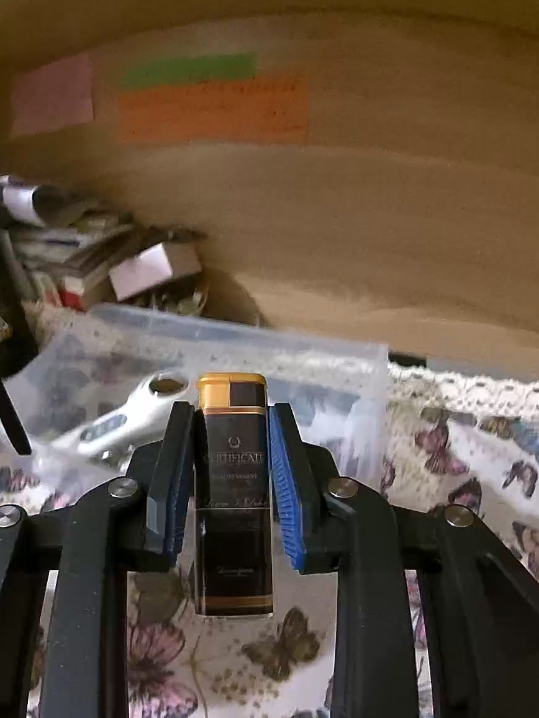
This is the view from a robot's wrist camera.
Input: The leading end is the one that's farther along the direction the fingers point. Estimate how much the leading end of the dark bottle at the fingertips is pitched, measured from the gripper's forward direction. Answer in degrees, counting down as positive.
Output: -42
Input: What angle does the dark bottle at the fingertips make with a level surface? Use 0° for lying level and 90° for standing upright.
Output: 22°
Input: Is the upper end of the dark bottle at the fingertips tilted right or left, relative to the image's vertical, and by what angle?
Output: 1° left
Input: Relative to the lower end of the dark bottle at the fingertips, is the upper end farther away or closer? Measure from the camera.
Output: farther away
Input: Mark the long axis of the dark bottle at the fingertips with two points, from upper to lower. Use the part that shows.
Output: column 233, row 373 and column 235, row 616
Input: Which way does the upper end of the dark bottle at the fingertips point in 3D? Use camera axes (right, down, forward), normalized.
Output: (-0.06, -0.88, 0.47)
